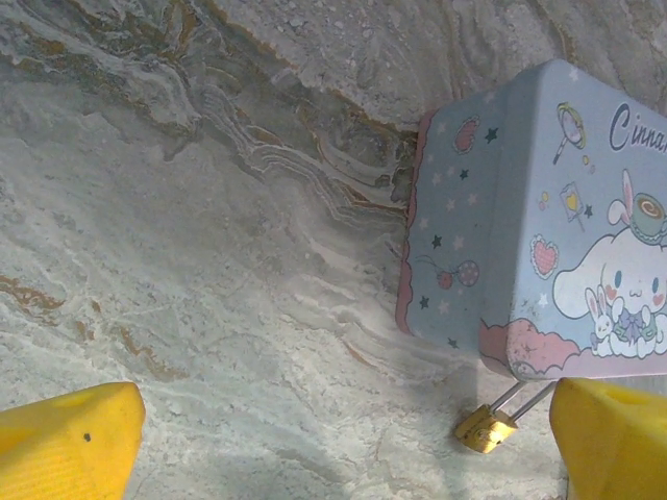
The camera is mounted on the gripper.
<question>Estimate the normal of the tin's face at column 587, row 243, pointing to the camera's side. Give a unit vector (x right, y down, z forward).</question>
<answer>(0.46, 0.05, -0.89)</answer>
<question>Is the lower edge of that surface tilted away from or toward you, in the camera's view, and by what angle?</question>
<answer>5° away</answer>
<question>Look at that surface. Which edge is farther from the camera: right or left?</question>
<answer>Right</answer>
